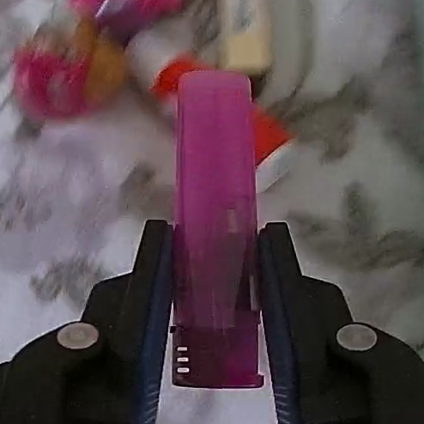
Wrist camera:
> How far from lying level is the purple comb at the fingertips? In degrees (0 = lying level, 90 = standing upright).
6°
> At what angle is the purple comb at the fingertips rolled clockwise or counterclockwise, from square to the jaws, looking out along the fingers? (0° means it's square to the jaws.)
CCW by 1°
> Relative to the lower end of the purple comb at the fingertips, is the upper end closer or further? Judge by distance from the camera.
Further
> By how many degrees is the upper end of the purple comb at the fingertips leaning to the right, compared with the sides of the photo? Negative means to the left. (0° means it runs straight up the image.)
-1
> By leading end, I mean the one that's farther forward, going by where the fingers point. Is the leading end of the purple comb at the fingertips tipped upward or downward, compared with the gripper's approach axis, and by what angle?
Up by 48°
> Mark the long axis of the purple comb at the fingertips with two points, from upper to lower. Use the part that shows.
<213, 70> and <218, 388>
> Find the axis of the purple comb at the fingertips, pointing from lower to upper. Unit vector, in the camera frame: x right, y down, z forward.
(-0.01, -0.97, 0.26)
